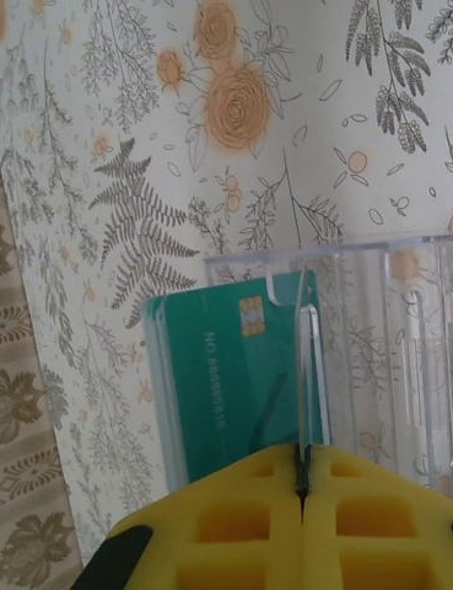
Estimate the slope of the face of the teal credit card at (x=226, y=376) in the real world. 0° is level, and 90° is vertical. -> 70 degrees
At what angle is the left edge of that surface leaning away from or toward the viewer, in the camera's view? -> 26 degrees toward
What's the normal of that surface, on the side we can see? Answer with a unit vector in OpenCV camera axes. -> (0.43, -0.04, -0.90)
